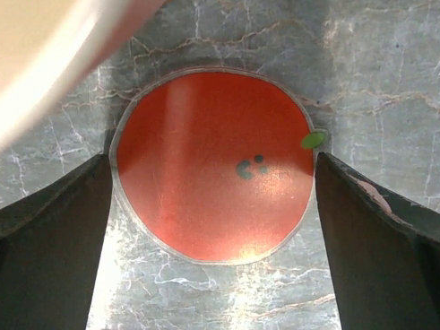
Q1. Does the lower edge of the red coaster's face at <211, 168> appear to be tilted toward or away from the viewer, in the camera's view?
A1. away from the viewer

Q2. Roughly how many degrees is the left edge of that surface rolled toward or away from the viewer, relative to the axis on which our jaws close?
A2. away from the viewer by 1°

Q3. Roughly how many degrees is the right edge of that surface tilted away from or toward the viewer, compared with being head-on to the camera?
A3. toward the viewer by 2°

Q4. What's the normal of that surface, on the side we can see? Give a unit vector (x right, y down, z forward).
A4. [-0.01, 0.49, -0.87]

